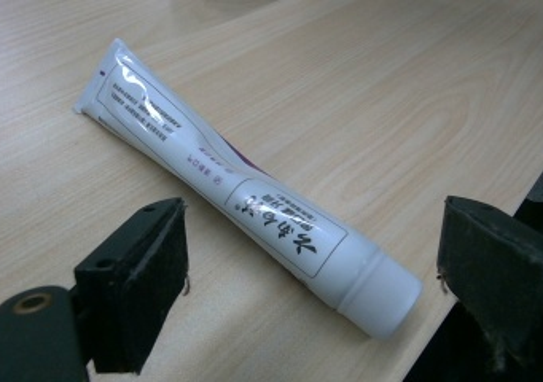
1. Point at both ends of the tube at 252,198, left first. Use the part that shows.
87,71 and 405,316
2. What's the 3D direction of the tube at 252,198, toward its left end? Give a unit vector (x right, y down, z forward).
x=-0.74, y=-0.55, z=0.39
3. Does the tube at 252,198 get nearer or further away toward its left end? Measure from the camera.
Further away
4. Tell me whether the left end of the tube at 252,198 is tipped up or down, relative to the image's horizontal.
Up
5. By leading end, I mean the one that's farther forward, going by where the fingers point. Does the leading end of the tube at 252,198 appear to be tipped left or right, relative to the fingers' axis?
Left
